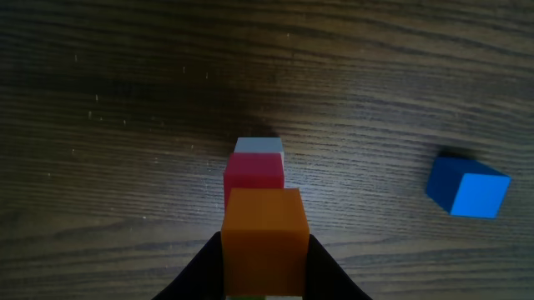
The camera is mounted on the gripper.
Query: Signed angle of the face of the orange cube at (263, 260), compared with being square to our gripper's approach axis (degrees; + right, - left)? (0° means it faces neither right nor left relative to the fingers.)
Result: 3
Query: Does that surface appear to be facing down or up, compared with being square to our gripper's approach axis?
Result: Up.
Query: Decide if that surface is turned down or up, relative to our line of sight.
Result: Down.
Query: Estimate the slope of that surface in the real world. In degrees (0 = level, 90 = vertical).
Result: 7°.
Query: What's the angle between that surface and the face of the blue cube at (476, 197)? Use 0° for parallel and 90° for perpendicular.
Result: 5°.
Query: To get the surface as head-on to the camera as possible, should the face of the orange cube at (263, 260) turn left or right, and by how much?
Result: 0°.
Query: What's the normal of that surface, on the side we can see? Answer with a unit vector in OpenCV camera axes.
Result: (0.01, 0.19, -0.98)
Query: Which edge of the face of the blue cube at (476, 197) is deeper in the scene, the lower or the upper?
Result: The lower edge.
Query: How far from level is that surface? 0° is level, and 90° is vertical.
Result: 1°.
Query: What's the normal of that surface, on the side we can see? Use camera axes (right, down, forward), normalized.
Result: (0.01, 0.29, -0.96)
